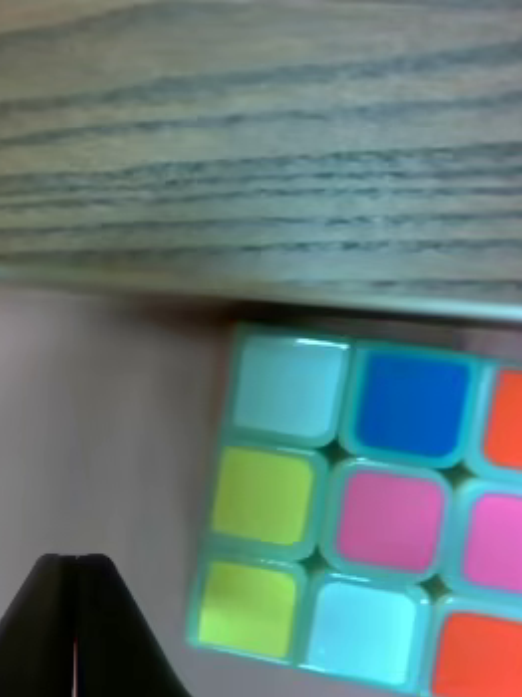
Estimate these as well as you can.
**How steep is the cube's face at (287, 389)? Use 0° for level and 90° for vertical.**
2 degrees

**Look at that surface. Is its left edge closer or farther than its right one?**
closer

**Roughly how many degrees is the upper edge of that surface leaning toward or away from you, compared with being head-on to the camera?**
3 degrees toward

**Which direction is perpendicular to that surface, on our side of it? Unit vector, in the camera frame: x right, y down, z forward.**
(0.12, 0.00, -0.99)

